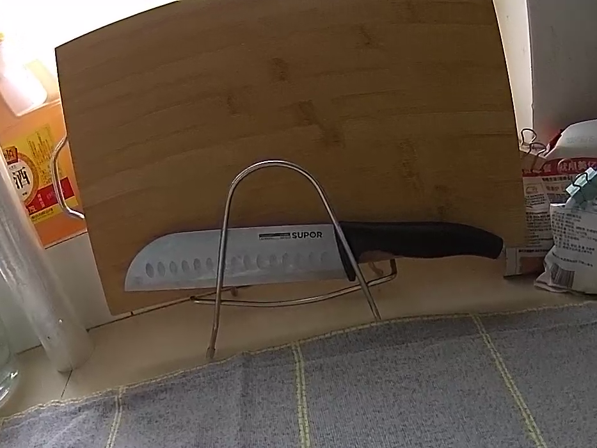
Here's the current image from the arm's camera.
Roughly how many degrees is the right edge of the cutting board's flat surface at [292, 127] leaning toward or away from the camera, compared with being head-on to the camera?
2° toward
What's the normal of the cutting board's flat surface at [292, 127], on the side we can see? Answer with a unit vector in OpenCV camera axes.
x=-0.01, y=0.06, z=-1.00
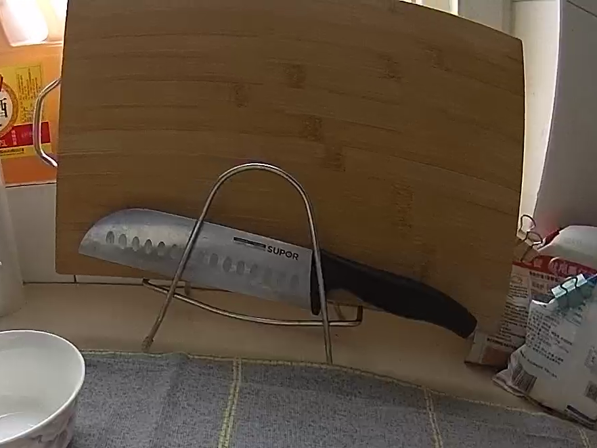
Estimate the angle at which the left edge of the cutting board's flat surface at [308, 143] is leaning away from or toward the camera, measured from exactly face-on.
4° toward
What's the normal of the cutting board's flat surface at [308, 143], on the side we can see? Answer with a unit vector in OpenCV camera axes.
x=0.05, y=-0.01, z=-1.00
